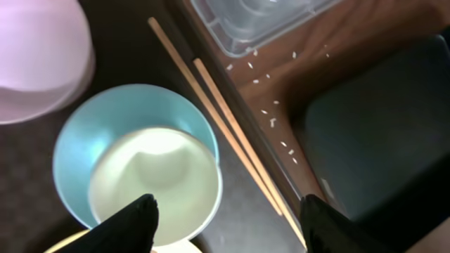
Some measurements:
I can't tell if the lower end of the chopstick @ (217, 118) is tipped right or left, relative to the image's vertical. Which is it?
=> right
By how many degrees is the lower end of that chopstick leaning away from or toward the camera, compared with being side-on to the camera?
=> 4 degrees away
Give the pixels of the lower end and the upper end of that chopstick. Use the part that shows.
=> (281, 214) and (150, 18)
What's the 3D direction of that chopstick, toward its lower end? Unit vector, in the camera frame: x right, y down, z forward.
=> (0.55, 0.83, 0.11)
